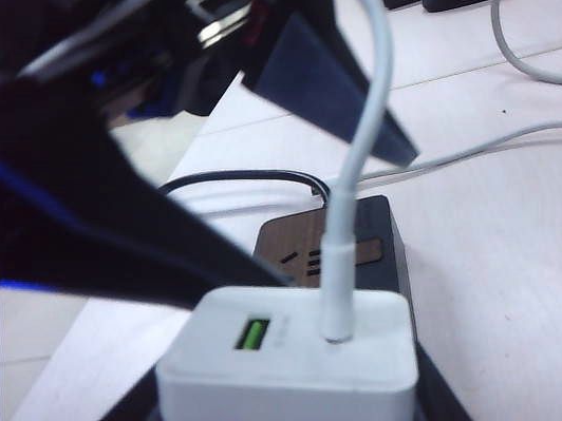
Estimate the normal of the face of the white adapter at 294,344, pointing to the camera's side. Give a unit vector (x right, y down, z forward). (-0.05, -0.91, -0.42)
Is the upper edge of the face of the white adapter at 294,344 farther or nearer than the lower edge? farther
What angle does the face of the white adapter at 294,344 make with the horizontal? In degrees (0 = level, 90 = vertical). 20 degrees
